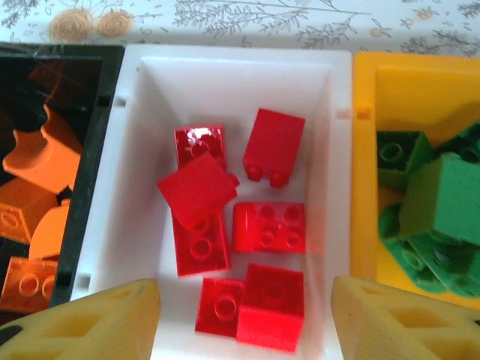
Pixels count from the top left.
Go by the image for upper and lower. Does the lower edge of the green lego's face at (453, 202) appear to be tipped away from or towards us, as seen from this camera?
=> towards
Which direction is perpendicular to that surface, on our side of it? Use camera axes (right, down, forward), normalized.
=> x=-0.06, y=-0.28, z=-0.96
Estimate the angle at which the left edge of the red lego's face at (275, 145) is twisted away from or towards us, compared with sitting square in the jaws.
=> away by 5°
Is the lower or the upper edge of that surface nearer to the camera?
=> lower
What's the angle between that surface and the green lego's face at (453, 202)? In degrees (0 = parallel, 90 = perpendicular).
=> 3°
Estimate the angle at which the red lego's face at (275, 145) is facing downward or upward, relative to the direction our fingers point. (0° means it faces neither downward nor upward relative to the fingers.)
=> up by 40°
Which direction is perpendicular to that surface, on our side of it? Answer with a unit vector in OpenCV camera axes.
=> x=-0.09, y=-0.25, z=-0.96
